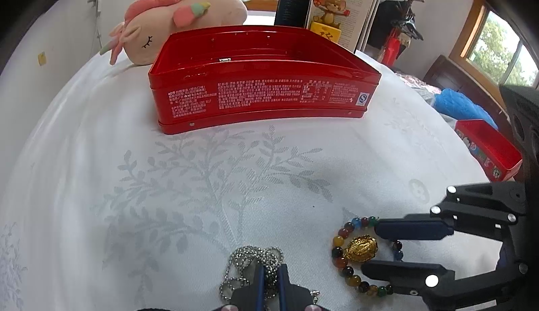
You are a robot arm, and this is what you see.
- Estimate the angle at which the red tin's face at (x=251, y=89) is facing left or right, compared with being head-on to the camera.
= 15 degrees right
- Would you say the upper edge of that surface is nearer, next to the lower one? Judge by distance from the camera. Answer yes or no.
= Yes
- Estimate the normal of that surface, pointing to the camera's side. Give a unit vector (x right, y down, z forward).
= x=0.29, y=0.68, z=-0.67
